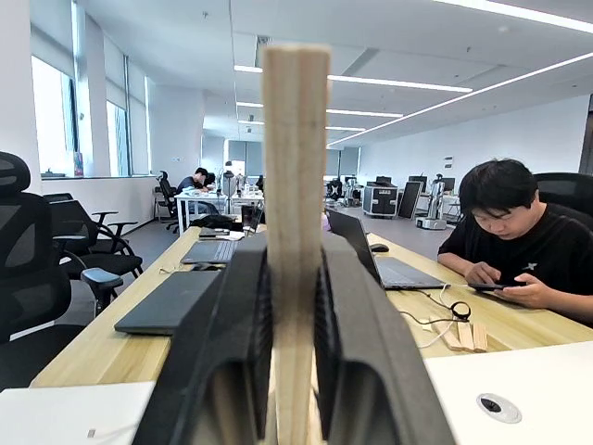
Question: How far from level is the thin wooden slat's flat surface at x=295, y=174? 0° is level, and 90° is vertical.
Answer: 75 degrees.

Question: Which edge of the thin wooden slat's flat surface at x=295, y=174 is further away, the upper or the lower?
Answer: Lower.

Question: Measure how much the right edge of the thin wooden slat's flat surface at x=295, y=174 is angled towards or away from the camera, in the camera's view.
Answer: Away by 3 degrees.

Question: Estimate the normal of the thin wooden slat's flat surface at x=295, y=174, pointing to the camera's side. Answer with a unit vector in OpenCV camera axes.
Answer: x=0.06, y=0.40, z=-0.91

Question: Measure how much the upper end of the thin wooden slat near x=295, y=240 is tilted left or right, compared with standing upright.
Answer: Left by 1 degree.

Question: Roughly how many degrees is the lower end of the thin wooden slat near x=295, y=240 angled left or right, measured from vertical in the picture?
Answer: Left by 1 degree.

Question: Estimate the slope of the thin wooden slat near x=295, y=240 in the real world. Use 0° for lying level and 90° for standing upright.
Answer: 76 degrees.

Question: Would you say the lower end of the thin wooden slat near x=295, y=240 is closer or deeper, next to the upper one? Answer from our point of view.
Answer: Deeper.

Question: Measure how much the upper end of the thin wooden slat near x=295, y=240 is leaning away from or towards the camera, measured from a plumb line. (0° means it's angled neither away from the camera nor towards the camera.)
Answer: Towards by 14 degrees.

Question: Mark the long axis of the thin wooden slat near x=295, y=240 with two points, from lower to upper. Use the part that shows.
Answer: x=291, y=444 and x=299, y=45

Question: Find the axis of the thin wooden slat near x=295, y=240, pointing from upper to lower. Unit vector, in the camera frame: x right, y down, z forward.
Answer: x=-0.02, y=0.92, z=0.39

